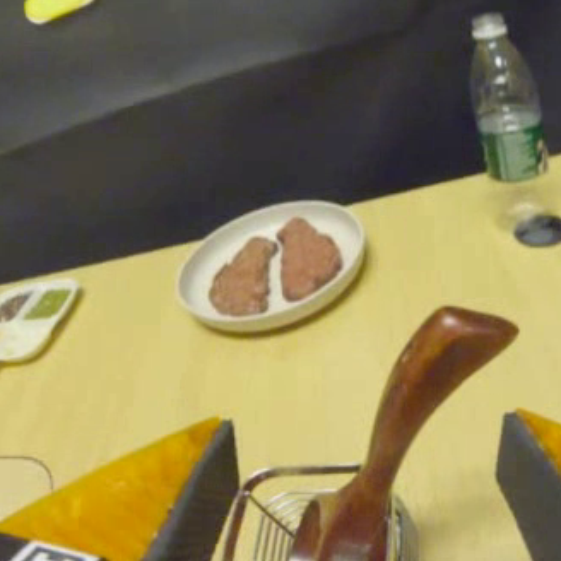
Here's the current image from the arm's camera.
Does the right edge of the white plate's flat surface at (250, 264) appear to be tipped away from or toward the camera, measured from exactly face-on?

Toward

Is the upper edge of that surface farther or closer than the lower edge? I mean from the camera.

Farther

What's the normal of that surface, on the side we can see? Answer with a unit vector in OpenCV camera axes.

x=-0.38, y=-0.72, z=-0.58

